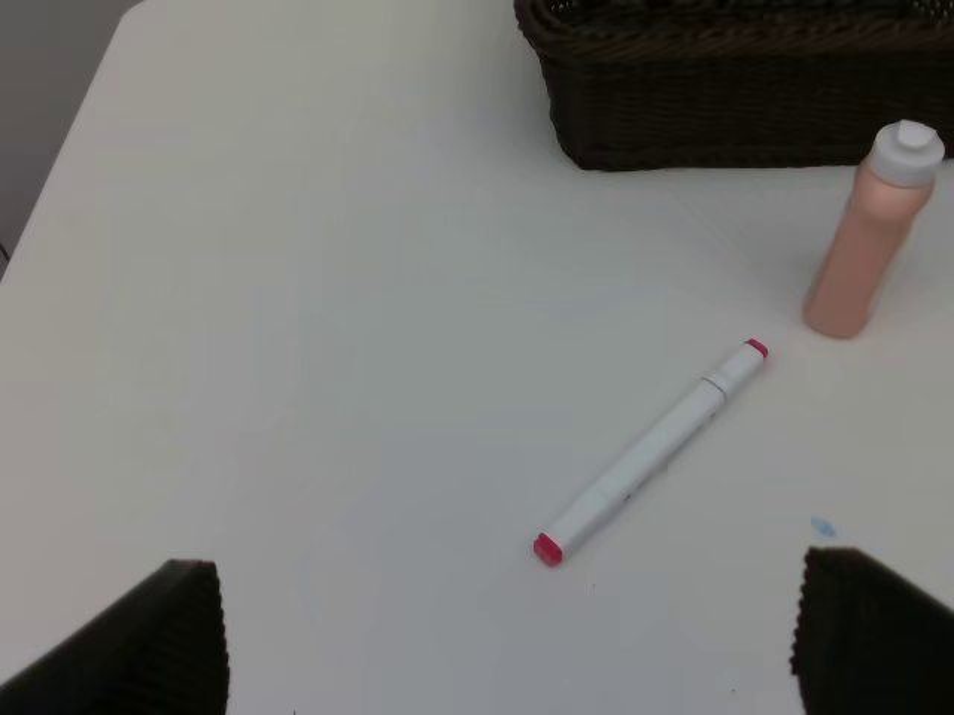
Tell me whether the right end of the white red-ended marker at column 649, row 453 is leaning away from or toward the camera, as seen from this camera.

away

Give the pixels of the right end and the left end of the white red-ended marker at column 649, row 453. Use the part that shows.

column 762, row 344 and column 540, row 559

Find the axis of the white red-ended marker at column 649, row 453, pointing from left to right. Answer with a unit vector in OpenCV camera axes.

(0.71, -0.57, 0.40)

